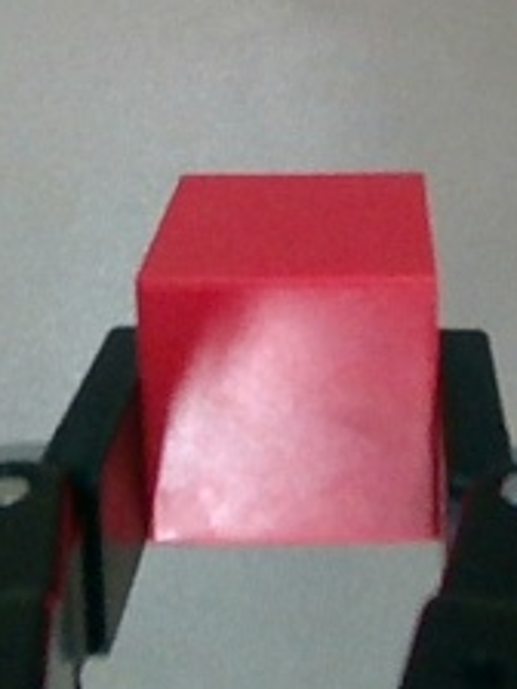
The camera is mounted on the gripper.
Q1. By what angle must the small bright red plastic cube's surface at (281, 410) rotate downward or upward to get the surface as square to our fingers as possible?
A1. Turn it 3° up.

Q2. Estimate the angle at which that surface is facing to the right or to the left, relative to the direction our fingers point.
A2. 2° left.

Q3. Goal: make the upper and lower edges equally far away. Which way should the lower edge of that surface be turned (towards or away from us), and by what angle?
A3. Turn it 27° towards us.

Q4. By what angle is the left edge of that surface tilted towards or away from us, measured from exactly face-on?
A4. 7° away.

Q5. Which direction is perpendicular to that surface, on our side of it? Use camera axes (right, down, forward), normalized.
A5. [-0.12, 0.41, -0.91]

